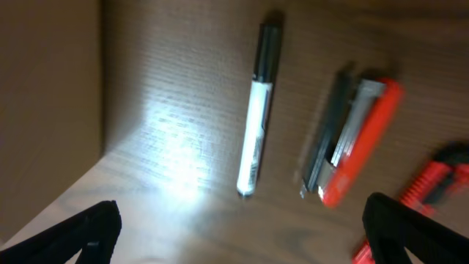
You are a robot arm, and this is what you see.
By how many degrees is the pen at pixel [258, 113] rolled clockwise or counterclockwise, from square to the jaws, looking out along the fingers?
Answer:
CW by 6 deg
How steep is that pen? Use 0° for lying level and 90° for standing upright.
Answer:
2 deg
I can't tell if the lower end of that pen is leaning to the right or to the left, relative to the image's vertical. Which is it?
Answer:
left
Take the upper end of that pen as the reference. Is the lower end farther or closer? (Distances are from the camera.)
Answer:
farther
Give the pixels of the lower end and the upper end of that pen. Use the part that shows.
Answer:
[244, 197] and [273, 23]
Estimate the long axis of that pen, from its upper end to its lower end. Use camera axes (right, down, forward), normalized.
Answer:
(-0.11, 0.90, 0.42)
